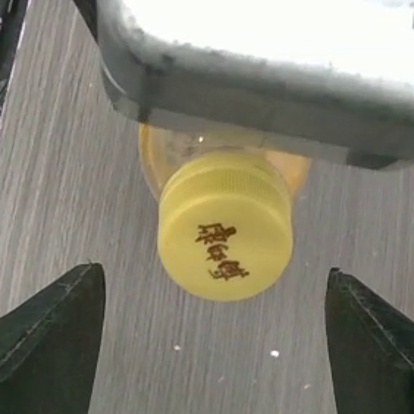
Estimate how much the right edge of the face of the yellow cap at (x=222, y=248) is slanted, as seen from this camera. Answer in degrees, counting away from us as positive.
-1
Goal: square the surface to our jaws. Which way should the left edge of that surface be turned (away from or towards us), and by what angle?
Turn it 1 deg towards us.
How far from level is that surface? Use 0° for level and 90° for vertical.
45 deg.
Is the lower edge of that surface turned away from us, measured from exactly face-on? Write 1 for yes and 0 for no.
1
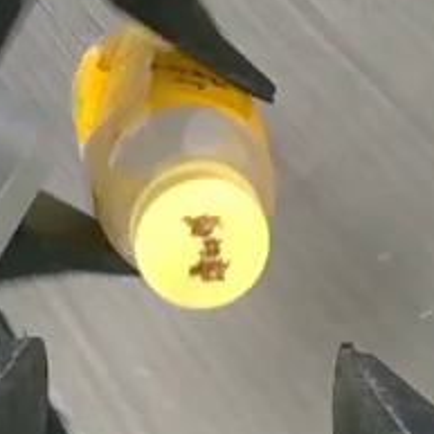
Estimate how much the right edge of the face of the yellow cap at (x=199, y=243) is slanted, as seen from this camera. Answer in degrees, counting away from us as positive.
5
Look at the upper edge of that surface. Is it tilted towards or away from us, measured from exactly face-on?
Towards.
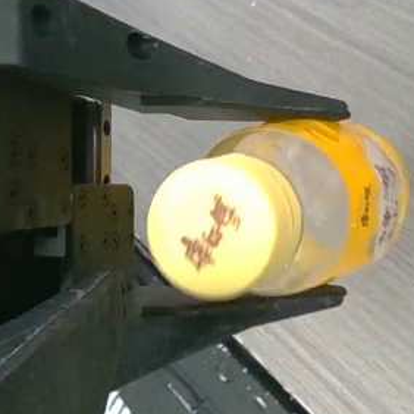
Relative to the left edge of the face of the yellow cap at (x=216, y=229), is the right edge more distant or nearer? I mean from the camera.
Nearer.
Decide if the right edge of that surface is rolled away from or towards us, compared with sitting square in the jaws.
Towards.
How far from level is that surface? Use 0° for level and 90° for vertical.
18 deg.
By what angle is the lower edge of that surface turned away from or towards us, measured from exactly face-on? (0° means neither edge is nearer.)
7 deg away.
